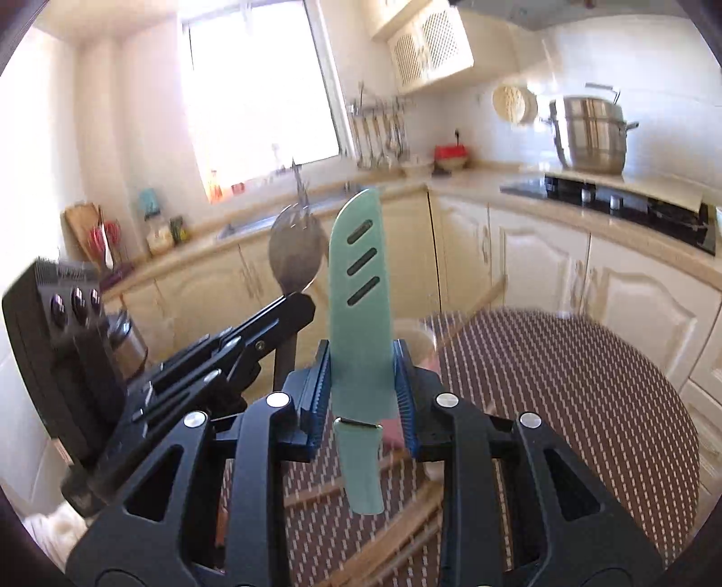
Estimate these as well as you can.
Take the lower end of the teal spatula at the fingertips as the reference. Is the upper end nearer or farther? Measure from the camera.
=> Nearer
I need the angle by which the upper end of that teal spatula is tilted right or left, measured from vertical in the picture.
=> Left by 1°
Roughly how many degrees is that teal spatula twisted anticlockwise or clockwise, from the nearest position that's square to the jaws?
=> Anticlockwise by 1°
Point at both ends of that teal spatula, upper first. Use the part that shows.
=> 358,189 and 362,514
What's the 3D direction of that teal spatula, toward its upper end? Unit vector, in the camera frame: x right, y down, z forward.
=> (-0.01, -0.99, -0.13)
